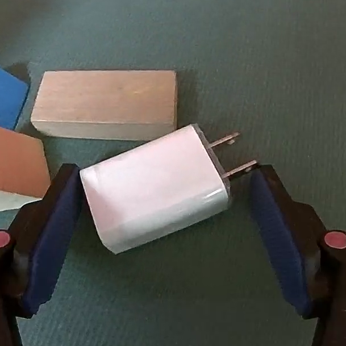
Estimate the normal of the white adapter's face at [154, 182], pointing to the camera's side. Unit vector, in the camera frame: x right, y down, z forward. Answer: (-0.10, -0.35, -0.93)
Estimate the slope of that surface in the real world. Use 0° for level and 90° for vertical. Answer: 5 degrees
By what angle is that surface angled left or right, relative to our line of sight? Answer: Left by 9 degrees
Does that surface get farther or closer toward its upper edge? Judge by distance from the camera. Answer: Farther
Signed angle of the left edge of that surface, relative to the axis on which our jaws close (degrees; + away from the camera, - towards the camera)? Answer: 7
